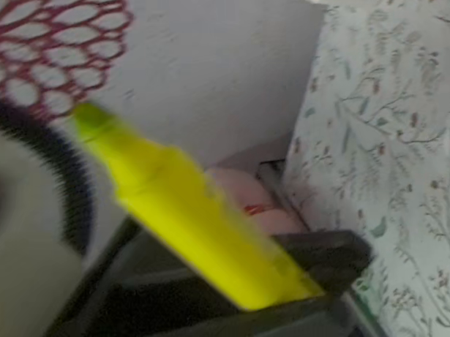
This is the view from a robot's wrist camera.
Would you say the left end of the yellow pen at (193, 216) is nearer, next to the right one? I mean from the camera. Yes.
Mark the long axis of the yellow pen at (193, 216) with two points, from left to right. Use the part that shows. (77, 106) and (301, 319)
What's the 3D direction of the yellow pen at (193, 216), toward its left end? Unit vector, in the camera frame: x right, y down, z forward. (-0.60, -0.66, -0.46)
